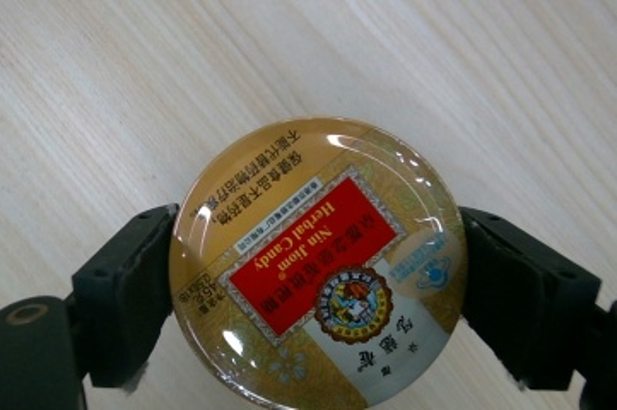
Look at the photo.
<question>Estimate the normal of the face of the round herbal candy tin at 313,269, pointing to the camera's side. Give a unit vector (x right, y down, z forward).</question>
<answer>[0.09, -0.01, -1.00]</answer>
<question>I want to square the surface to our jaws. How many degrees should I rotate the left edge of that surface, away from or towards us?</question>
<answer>0 degrees</answer>
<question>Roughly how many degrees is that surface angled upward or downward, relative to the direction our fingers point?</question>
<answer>up by 19 degrees</answer>
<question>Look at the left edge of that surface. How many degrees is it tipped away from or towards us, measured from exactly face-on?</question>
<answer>towards by 6 degrees</answer>
